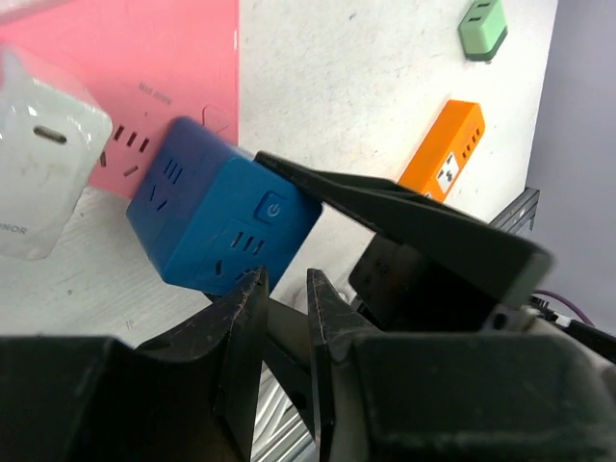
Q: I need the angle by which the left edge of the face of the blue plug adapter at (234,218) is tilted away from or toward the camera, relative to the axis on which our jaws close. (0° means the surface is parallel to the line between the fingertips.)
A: 33° toward
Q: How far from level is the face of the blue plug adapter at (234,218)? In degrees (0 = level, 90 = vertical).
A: 9°
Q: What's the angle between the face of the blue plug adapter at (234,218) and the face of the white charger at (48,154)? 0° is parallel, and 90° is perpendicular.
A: 5°
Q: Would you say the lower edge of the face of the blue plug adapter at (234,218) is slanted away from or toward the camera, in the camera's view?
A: away
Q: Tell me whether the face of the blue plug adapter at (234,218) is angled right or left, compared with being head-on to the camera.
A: right
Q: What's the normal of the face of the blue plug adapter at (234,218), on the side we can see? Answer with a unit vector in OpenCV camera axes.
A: [0.55, 0.43, -0.71]
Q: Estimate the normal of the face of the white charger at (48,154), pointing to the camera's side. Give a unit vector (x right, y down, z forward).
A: [0.61, 0.44, -0.66]
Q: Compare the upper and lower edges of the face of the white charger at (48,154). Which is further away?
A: lower
